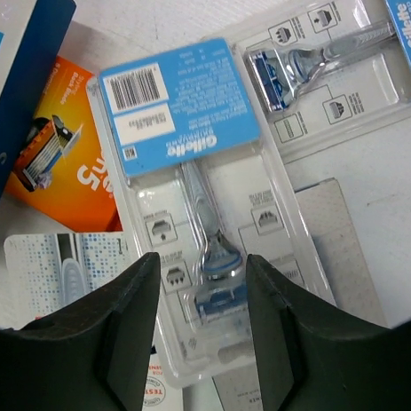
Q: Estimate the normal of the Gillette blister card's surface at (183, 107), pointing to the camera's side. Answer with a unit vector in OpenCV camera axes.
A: [-0.02, -0.11, -0.99]
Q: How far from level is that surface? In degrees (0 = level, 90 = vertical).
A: 8 degrees
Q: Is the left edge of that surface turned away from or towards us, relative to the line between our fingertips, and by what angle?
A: 2 degrees away
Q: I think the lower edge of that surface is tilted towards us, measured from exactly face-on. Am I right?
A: yes
